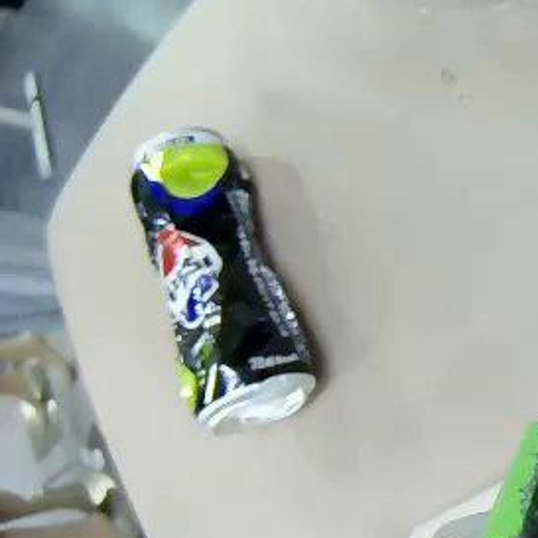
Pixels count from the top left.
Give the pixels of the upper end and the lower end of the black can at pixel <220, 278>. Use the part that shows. <180, 129> and <271, 423>
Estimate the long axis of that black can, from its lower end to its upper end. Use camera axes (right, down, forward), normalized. x=-0.30, y=-0.85, z=0.43
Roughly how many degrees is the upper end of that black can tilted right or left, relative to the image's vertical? left by 17°
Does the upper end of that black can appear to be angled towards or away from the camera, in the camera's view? away
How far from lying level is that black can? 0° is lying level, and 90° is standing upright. 2°
